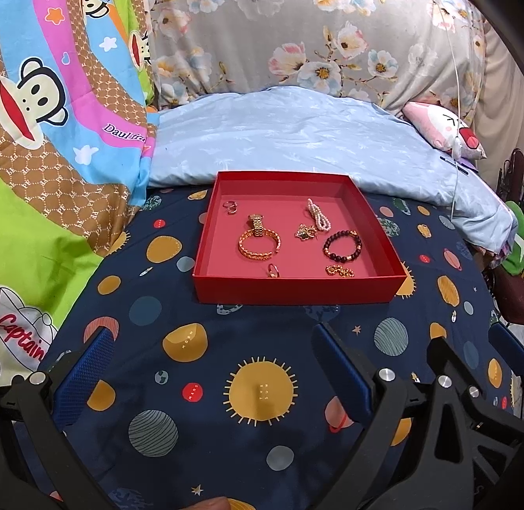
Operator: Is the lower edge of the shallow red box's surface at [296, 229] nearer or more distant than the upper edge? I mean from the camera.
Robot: Nearer
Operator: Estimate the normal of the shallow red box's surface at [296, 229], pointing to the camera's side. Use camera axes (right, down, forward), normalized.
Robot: x=0.05, y=-0.70, z=-0.71
